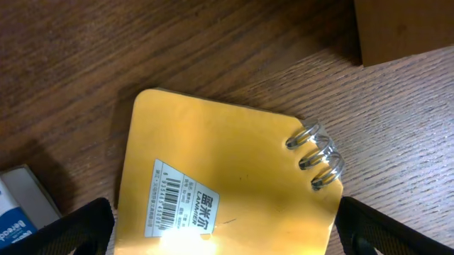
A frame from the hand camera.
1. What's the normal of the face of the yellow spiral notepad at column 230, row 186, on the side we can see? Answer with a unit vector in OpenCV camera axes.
(-0.06, 0.08, -1.00)
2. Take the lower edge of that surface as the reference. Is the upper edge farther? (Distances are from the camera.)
No
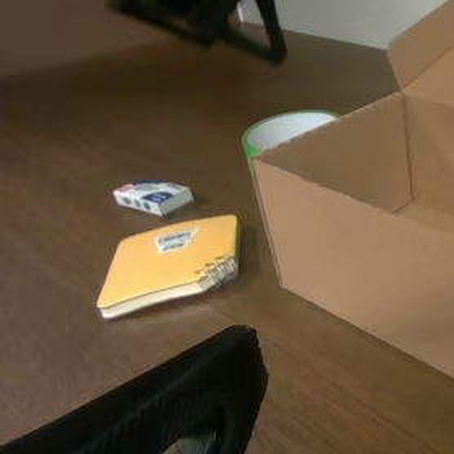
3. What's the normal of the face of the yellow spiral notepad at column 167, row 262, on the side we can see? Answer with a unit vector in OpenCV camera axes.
(-0.28, -0.81, -0.52)
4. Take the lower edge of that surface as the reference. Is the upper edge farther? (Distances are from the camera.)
Yes
